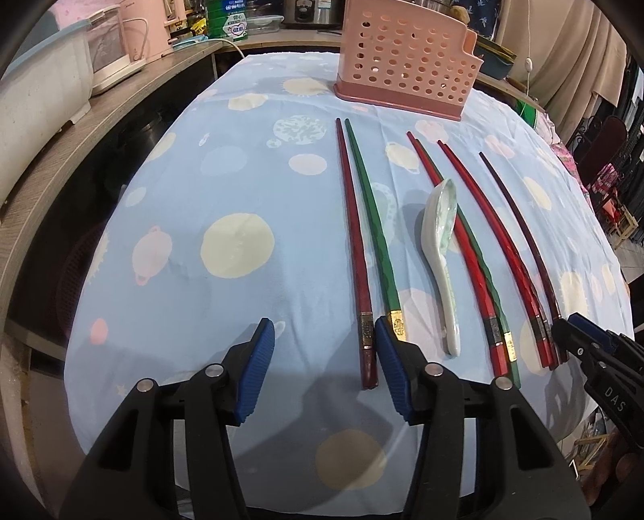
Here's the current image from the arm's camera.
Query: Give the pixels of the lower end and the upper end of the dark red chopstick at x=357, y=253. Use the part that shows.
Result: x=369, y=389 and x=337, y=118
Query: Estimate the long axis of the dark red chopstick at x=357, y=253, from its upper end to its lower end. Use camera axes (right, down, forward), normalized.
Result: x=0.03, y=0.87, z=-0.49
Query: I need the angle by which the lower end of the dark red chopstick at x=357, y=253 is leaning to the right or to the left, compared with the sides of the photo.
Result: Right by 7 deg
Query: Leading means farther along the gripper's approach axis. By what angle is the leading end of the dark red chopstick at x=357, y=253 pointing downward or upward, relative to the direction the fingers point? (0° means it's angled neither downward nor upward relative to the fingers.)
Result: Up by 45 deg
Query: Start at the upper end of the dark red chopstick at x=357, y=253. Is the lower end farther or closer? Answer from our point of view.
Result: Closer
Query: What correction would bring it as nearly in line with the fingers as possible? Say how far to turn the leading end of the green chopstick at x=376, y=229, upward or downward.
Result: Turn it down by 45 deg
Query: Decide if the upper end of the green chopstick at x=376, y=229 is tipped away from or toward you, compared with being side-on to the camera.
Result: Away
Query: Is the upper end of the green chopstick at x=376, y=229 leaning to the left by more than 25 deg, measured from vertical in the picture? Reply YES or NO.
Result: NO
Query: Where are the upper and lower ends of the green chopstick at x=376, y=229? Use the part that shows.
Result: x=346, y=119 and x=398, y=341
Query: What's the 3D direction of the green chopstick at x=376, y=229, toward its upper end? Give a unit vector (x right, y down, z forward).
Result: x=-0.07, y=-0.87, z=0.49
